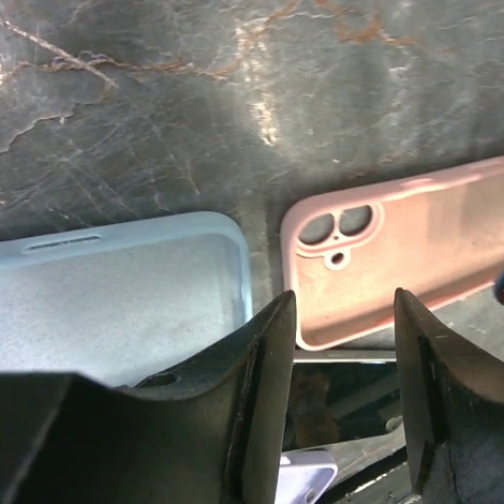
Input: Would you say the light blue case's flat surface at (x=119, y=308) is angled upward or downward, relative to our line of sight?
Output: Downward
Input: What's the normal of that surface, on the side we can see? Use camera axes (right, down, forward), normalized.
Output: [0.26, 0.56, -0.79]
